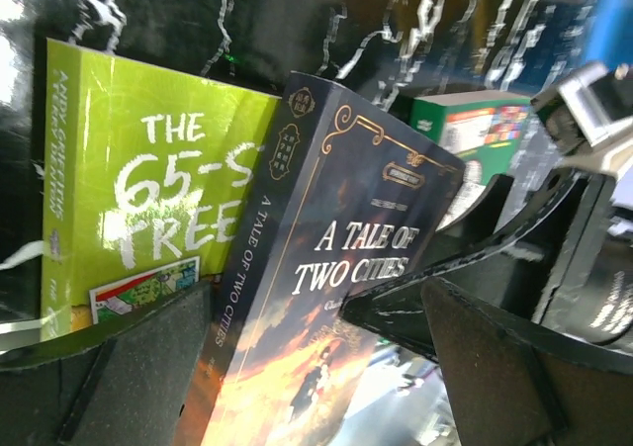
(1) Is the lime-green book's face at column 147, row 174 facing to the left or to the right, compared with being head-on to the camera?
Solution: Right.
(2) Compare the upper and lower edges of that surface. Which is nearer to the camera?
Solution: The upper edge.
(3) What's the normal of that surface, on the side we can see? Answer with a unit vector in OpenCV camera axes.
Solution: (0.71, 0.37, -0.60)
